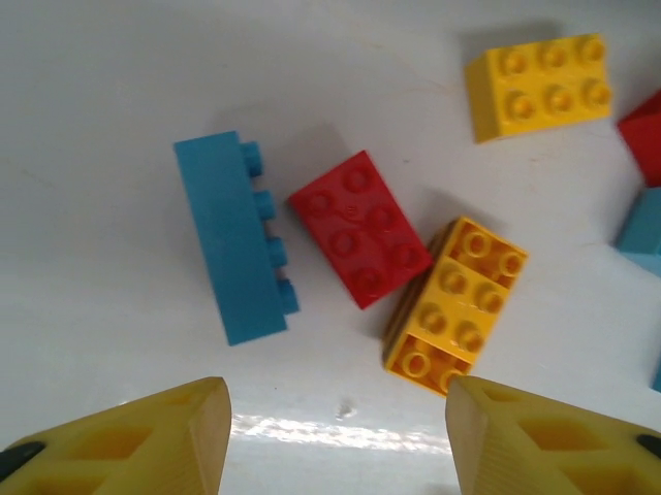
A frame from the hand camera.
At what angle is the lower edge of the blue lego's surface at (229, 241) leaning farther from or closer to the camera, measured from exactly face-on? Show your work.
Normal (right, down, forward): x=0.16, y=0.06, z=-0.99
Result: Farther from the camera by 3°.
